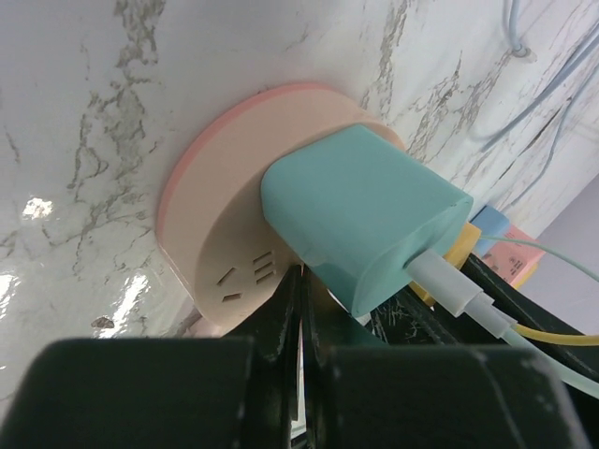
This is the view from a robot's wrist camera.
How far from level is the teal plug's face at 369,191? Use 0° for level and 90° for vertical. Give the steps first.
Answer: Normal (right, down, forward): [-0.05, -0.61, -0.79]
Up: [0.58, 0.61, -0.54]
Result: 88°
